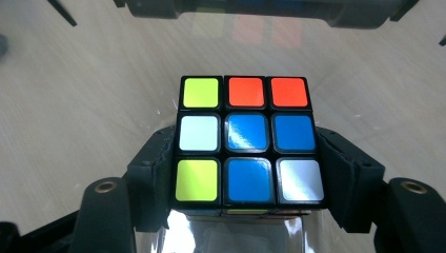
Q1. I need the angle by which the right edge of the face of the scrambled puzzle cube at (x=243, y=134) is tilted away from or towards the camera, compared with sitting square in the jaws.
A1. 0 degrees.

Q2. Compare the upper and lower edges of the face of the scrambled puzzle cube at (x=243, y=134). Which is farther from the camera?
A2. Upper.

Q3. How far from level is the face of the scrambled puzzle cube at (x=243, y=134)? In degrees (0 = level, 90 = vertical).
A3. 10 degrees.

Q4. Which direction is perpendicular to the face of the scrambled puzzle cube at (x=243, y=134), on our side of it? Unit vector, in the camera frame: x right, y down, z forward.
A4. [0.01, -0.40, -0.92]

